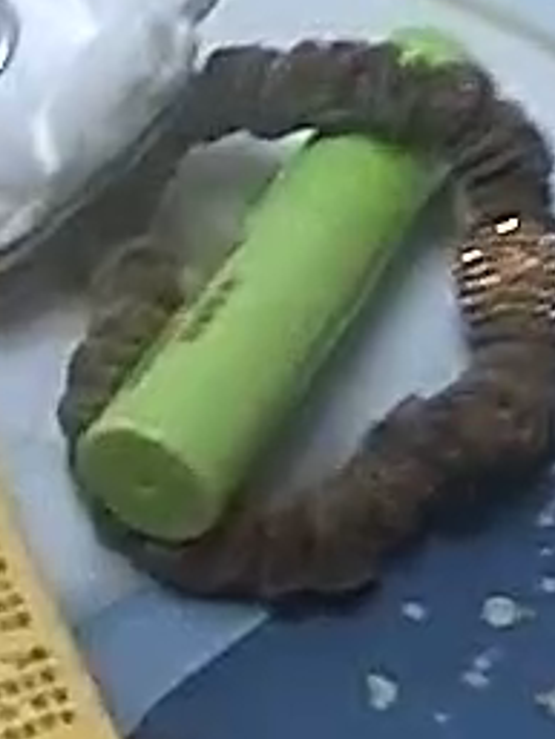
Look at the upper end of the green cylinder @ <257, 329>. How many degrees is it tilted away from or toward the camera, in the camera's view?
away from the camera by 38 degrees
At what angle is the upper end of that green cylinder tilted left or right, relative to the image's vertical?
right by 34 degrees
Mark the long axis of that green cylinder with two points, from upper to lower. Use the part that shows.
<392, 128> and <120, 530>
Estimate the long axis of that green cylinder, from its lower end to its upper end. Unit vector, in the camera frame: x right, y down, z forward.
x=0.44, y=-0.67, z=0.60
